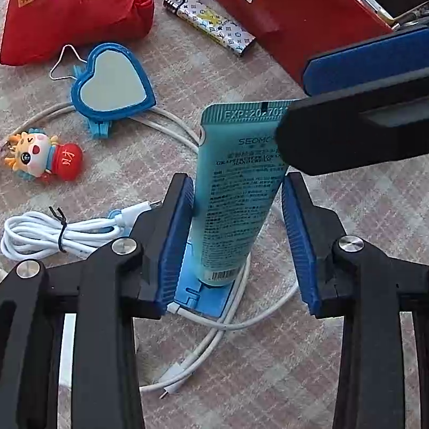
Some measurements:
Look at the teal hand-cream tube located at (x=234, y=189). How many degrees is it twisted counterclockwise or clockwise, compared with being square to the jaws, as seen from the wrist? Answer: 10° clockwise
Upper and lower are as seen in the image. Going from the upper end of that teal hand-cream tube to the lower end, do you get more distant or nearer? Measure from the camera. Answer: more distant
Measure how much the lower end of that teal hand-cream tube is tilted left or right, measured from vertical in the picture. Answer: 14° left
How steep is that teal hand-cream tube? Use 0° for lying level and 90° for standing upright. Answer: 57°
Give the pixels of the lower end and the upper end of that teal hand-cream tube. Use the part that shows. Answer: (x=210, y=285) and (x=258, y=93)
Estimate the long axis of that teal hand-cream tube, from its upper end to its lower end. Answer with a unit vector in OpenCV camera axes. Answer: [-0.15, 0.71, 0.69]
